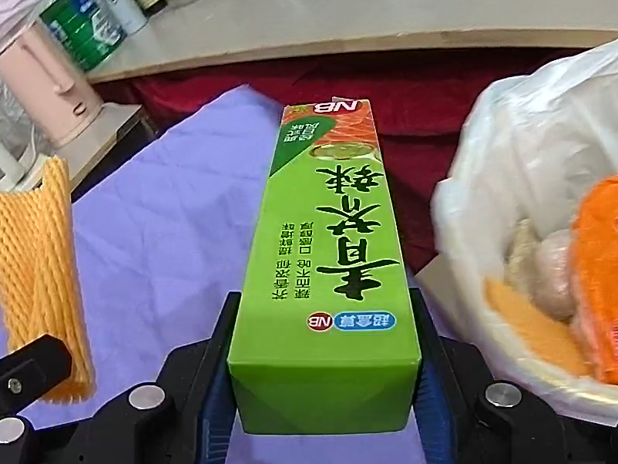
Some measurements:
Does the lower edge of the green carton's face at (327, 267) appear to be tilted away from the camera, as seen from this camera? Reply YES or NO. NO
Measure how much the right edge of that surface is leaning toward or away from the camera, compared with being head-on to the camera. toward by 1°
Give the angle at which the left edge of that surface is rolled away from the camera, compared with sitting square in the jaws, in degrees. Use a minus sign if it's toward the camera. 1
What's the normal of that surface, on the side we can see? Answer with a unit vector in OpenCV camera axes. (-0.04, -0.78, -0.62)
